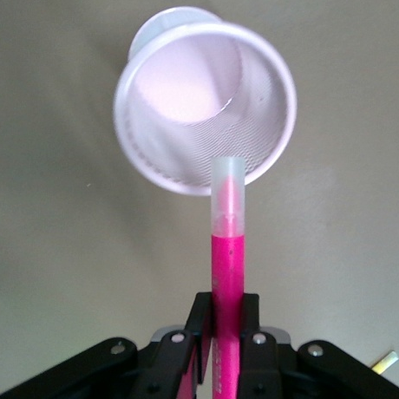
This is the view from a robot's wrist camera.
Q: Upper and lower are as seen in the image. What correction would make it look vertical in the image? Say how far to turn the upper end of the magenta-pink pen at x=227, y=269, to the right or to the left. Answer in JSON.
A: {"turn": "left", "degrees": 1}
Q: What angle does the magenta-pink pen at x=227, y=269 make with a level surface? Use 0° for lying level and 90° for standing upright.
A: 32 degrees
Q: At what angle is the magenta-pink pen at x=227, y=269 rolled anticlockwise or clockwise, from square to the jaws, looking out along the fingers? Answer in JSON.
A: {"direction": "clockwise", "degrees": 1}
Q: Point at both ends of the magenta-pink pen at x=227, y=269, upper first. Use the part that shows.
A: x=228, y=157 and x=226, y=398
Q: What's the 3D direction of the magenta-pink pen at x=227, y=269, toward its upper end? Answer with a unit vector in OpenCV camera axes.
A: x=0.01, y=-1.00, z=-0.03
